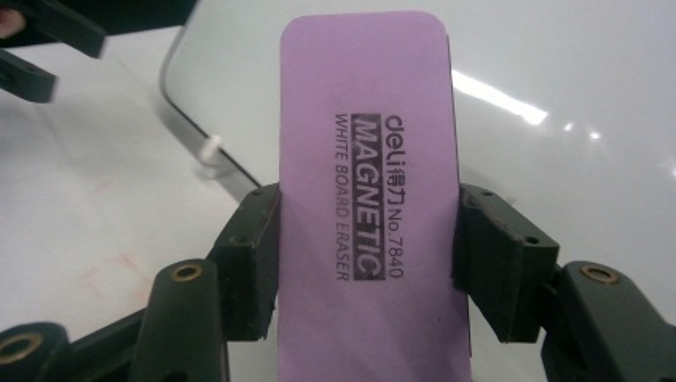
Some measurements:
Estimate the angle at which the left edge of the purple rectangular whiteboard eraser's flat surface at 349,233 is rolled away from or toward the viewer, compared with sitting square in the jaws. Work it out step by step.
Normal (right, down, forward): [-0.06, -0.11, -0.99]
Line between the fingertips: [1.00, 0.01, 0.01]
Result: away from the viewer by 4°
